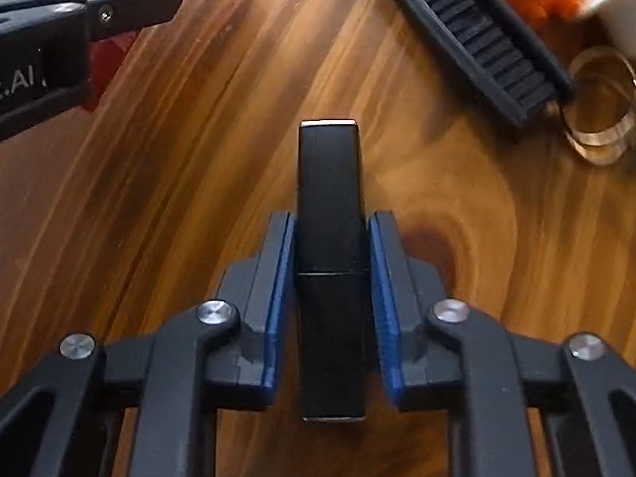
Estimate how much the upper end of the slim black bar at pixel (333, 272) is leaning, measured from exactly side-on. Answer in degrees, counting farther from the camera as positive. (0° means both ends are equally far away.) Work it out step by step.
Ends: upper (330, 120); lower (335, 422)
Axis, lower to upper (right, down, forward): x=-0.01, y=-0.99, z=0.13
Result: 4

